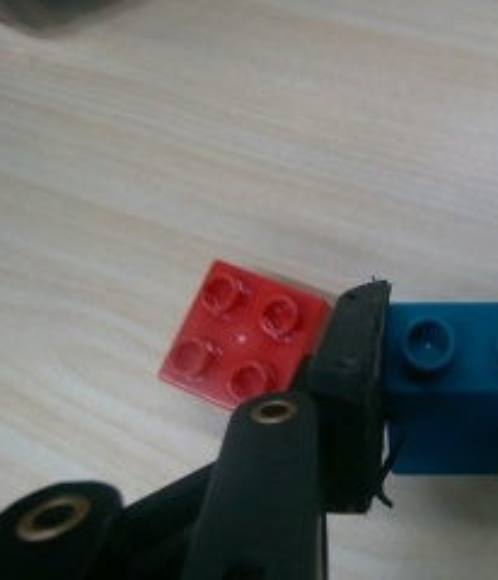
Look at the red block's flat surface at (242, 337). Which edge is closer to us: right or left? right
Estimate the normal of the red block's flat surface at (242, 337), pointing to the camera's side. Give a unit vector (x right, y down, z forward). x=-0.38, y=-0.25, z=-0.89
